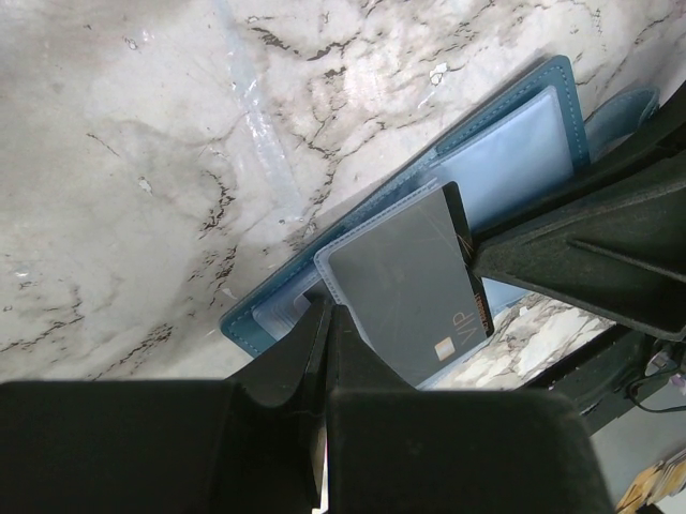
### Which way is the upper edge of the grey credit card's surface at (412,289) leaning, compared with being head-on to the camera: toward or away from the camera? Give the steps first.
Normal (right, down, forward): [0.37, 0.37, -0.85]
Result: toward

